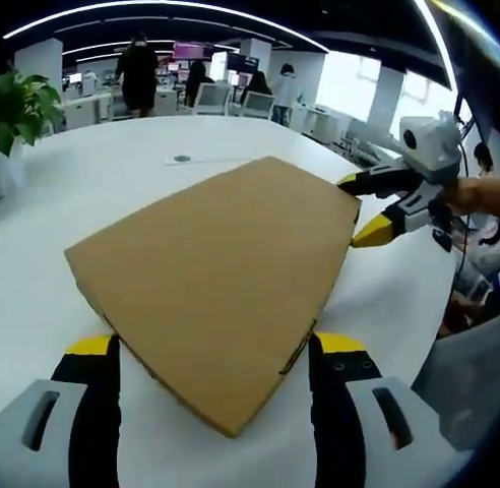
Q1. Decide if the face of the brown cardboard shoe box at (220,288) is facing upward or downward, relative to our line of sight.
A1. up

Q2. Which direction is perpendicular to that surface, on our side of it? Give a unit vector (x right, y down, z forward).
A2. x=0.21, y=-0.71, z=-0.67

